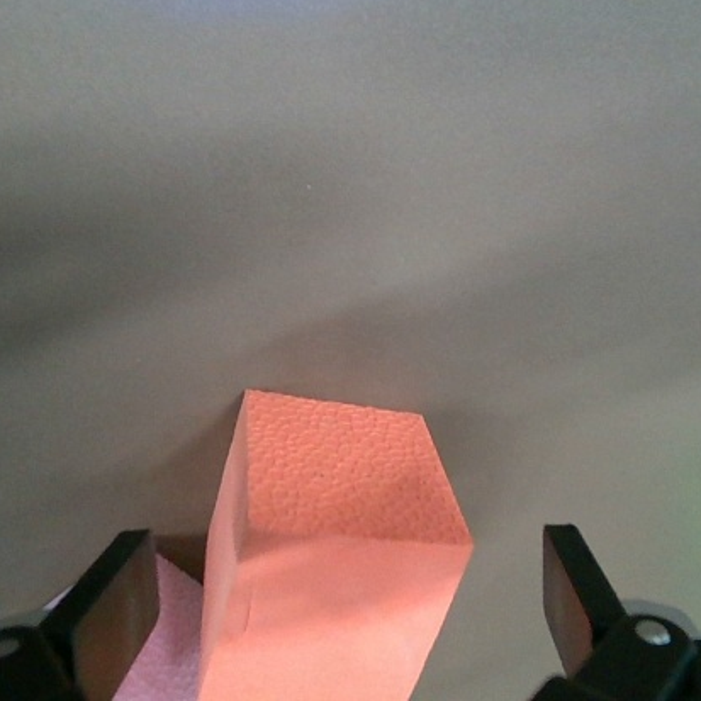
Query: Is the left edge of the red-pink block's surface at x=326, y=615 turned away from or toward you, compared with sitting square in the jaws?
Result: Toward
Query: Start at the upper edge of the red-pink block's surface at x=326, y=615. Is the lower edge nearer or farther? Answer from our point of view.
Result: Farther
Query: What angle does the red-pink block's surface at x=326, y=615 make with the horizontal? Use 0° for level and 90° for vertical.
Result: 3 degrees
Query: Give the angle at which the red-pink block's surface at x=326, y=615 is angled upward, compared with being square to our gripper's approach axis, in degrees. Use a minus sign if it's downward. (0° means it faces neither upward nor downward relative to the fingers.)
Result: -15
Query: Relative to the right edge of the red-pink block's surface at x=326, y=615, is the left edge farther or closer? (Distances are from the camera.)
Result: Closer
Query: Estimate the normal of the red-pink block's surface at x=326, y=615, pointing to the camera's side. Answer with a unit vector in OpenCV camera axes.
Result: [0.14, 0.44, -0.89]
